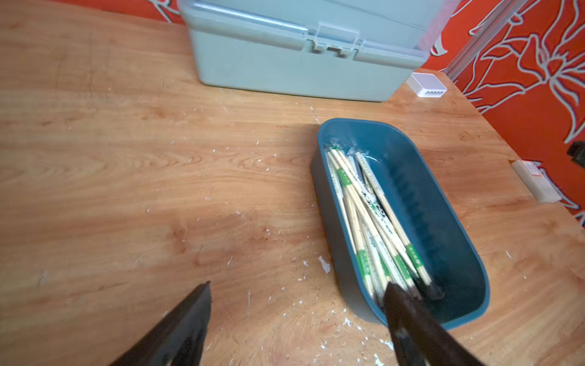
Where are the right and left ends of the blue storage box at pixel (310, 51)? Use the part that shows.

(441, 57) and (186, 47)

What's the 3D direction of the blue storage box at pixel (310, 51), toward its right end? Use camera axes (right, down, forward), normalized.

(0.98, -0.09, 0.20)

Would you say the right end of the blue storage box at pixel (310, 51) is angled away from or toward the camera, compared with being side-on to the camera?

away from the camera

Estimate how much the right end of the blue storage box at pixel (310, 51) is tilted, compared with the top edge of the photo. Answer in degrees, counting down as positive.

2

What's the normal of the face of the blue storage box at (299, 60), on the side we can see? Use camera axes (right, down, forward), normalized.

(0.16, 0.92, -0.35)

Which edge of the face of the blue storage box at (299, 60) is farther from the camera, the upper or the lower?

the lower edge

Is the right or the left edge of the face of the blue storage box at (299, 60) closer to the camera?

the left edge

